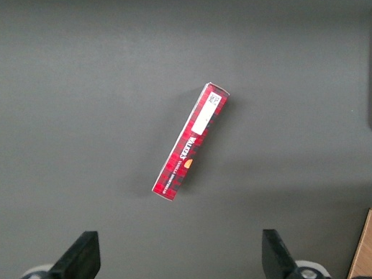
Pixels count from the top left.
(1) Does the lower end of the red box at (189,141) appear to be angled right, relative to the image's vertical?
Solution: No.
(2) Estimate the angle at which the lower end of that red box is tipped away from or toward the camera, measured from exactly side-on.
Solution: Away by 10 degrees.
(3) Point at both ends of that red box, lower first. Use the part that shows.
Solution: (161,196) and (217,85)
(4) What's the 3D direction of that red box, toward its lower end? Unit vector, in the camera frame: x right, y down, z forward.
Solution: x=-0.44, y=0.88, z=0.17
